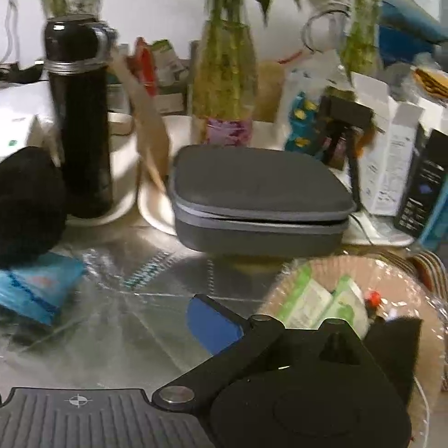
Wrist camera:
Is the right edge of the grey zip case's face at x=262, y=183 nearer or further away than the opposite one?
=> Further away.
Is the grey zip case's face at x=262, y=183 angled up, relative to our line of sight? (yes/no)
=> Yes.
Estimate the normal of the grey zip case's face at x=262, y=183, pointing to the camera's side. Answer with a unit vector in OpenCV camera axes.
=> [0.10, -0.78, -0.61]
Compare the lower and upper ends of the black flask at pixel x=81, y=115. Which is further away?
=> Lower.
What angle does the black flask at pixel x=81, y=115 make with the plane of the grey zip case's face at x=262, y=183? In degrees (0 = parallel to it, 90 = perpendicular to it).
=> 84°.
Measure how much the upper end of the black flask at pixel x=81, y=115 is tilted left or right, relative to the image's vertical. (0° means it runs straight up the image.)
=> Left by 5°.
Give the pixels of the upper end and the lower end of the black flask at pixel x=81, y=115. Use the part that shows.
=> x=72, y=14 and x=89, y=218
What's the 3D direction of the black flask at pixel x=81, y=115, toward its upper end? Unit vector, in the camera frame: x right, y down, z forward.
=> [0.20, -0.74, -0.65]
